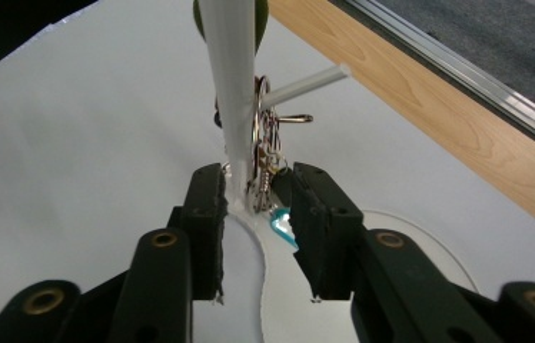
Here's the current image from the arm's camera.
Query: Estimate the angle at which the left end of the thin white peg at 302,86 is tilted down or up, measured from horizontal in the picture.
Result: down by 22 degrees
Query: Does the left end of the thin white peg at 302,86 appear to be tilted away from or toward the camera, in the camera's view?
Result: away
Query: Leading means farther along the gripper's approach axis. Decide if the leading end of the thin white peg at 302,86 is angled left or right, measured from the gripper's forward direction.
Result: left
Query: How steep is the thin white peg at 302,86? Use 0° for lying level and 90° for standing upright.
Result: 31 degrees
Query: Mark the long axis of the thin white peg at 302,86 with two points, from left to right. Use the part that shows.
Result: 260,104 and 348,68
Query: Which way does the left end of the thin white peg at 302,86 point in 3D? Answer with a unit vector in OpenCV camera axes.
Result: [-0.86, 0.23, 0.45]
